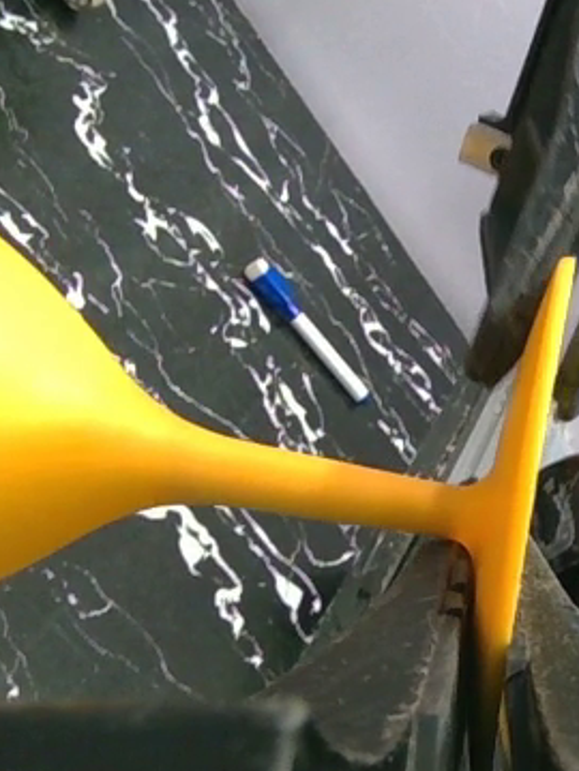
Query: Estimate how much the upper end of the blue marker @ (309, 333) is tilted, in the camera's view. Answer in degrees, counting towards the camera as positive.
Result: 15
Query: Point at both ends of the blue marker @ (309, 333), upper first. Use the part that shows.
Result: (249, 264) and (366, 400)
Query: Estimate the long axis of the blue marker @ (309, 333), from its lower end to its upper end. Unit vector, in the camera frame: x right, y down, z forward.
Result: (-0.63, -0.72, -0.29)
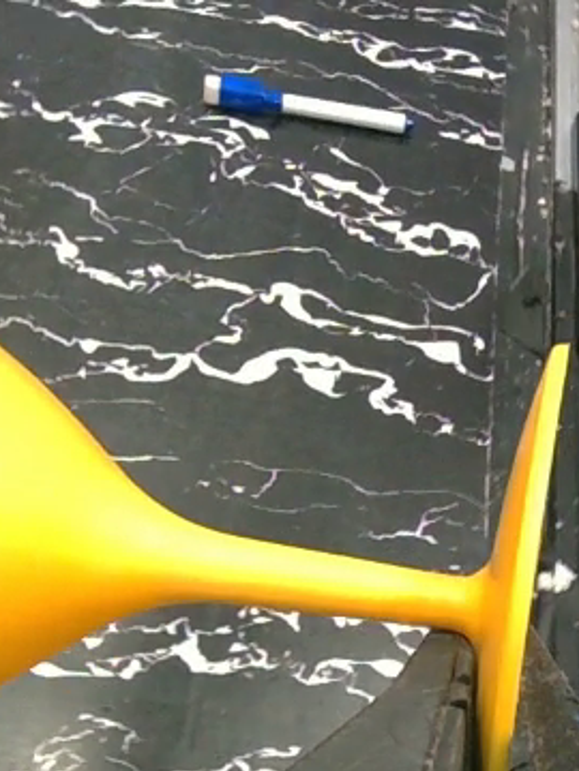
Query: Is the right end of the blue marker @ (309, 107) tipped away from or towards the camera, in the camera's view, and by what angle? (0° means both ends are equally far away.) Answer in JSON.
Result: {"direction": "away", "degrees": 6}
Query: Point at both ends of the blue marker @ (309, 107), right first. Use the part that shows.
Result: (408, 126) and (204, 88)
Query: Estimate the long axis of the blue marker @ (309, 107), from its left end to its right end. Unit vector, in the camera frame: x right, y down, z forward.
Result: (0.99, 0.08, 0.11)
